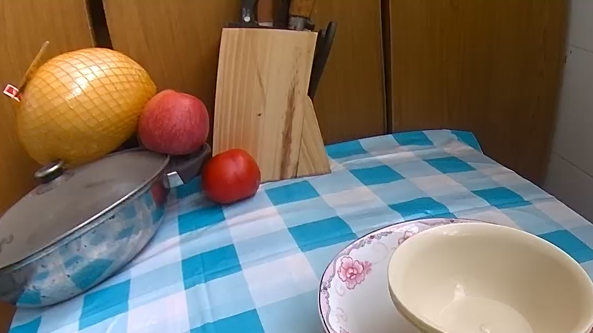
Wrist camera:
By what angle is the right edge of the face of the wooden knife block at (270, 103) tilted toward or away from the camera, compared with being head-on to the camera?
0°.
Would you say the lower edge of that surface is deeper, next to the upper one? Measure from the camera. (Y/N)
Y
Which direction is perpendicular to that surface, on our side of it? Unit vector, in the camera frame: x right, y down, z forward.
x=0.06, y=0.33, z=-0.94
